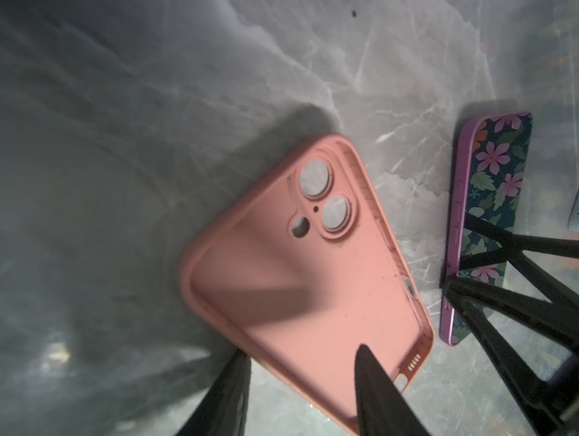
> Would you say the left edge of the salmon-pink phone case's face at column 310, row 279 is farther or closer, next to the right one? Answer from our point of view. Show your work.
Normal (right, down, forward): [0.44, 0.21, -0.87]
Result: Closer
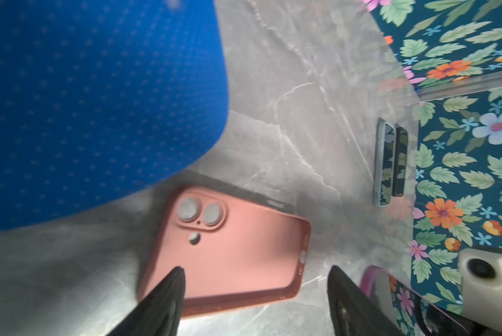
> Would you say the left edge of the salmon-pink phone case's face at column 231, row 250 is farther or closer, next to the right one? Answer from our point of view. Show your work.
Normal (right, down, forward): [0.62, 0.04, -0.78]
Result: Closer
